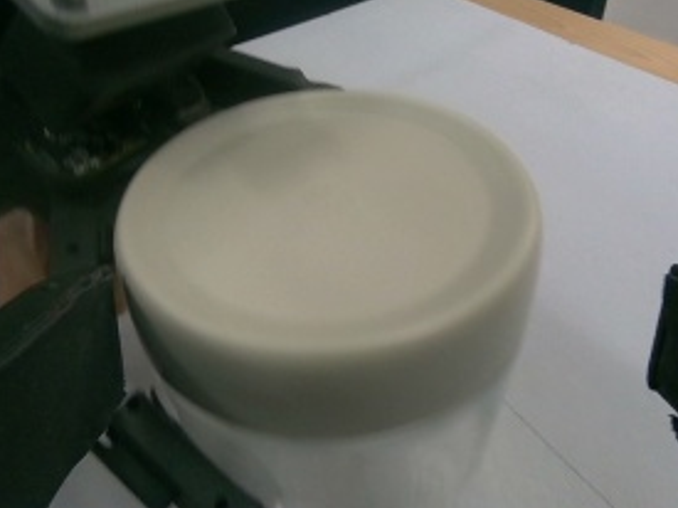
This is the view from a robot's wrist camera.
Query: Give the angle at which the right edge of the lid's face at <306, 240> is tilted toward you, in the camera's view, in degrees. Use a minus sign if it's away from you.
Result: 3
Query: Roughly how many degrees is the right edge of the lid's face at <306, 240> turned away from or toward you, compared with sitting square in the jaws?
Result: 1° toward me
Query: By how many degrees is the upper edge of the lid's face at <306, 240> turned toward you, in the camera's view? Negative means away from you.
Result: -44
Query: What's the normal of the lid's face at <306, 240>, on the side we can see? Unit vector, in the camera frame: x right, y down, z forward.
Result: (0.00, -0.67, -0.74)
